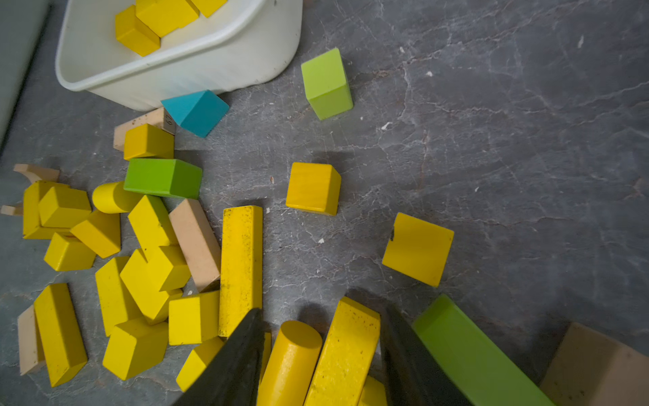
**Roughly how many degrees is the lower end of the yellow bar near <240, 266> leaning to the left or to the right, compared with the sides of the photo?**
To the left by 4 degrees.

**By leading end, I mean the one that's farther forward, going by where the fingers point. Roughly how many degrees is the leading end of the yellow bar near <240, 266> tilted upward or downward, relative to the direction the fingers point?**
Upward by 53 degrees.

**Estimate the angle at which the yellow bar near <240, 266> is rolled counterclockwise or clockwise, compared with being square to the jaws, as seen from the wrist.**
0 degrees.

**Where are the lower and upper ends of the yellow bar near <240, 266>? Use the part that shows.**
<236, 336> and <244, 205>

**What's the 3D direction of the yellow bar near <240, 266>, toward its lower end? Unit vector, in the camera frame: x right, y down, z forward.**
[0.00, 0.99, -0.16]

